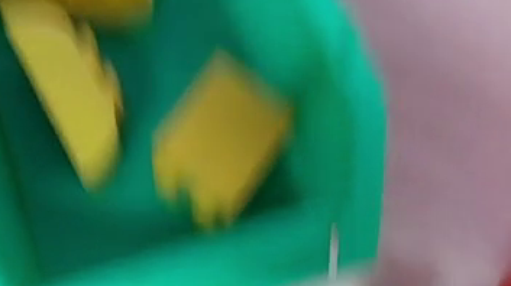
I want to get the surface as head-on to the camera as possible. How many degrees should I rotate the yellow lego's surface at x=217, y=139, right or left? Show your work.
Normal (right, down, forward): (0.11, -0.20, -0.97)
Result: Turn it left by 3°
